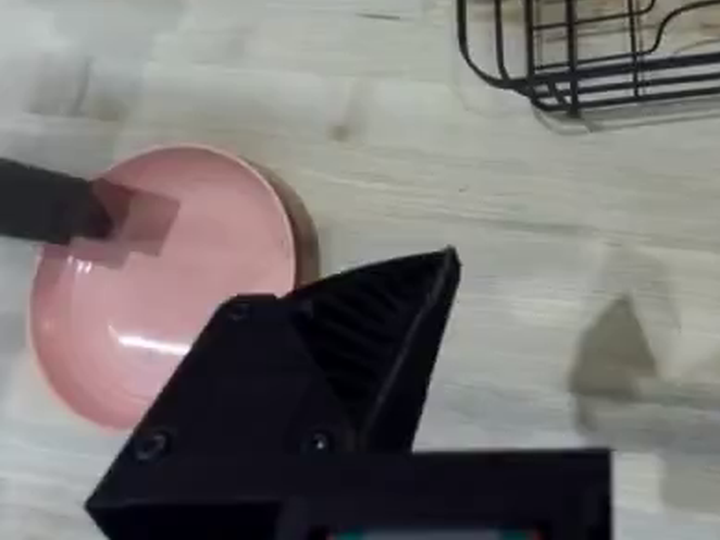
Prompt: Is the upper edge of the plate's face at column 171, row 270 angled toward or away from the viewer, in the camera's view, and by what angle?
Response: Away from the viewer by 8°.

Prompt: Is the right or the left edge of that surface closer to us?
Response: The right edge.

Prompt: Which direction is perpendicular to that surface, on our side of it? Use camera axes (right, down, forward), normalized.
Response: [-0.42, -0.10, -0.90]

